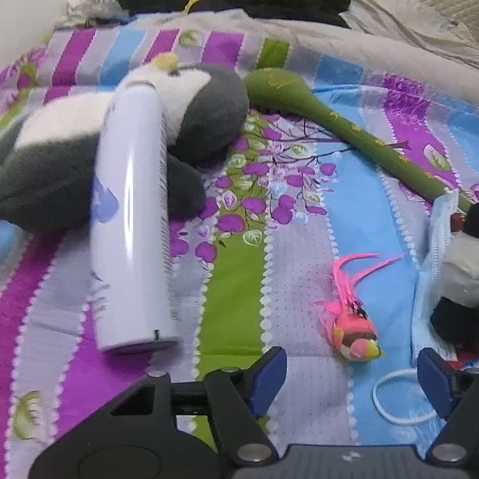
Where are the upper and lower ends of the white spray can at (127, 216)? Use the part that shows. (141, 82) and (138, 351)
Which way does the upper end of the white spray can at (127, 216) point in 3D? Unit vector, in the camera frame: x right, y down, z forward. x=-0.16, y=-0.91, z=0.37
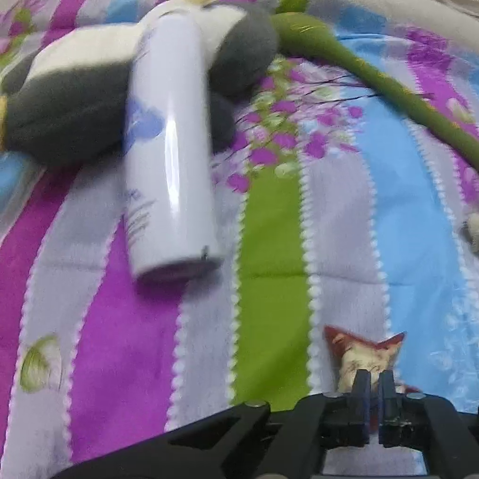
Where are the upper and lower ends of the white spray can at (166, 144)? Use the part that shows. (173, 11) and (180, 280)
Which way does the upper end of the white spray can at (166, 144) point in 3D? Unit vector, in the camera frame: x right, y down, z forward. x=-0.20, y=-0.94, z=0.28
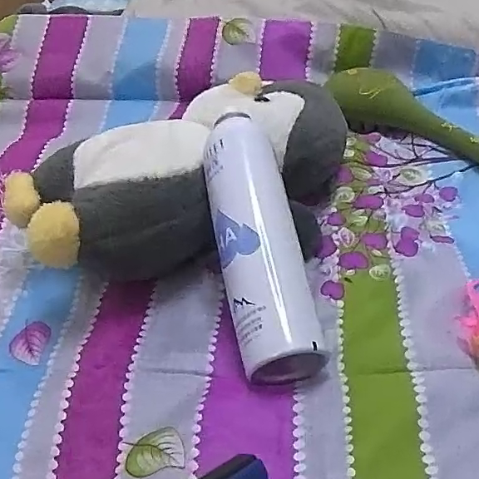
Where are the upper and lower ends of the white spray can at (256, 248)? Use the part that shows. (230, 112) and (289, 382)
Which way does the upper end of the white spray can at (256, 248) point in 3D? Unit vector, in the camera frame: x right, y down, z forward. x=-0.18, y=-0.83, z=0.53
